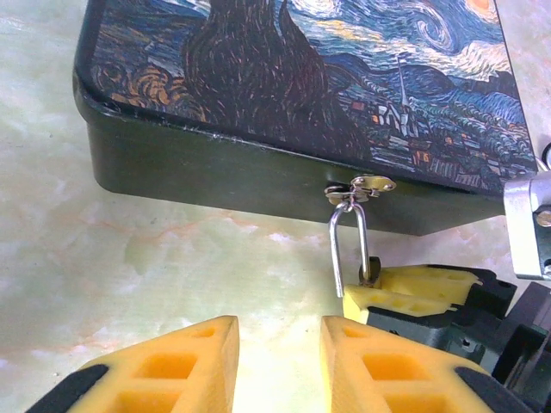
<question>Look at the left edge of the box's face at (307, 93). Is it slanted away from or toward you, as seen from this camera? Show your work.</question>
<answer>Normal (right, down, forward): x=0.41, y=-0.28, z=-0.87
Result: toward me</answer>
